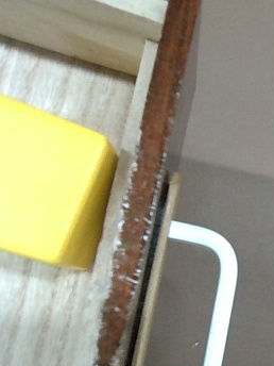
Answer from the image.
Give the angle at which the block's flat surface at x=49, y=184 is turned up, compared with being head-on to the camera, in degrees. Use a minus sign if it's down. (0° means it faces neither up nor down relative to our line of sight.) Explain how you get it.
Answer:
Normal (right, down, forward): (-0.17, -0.18, -0.97)
Result: 10
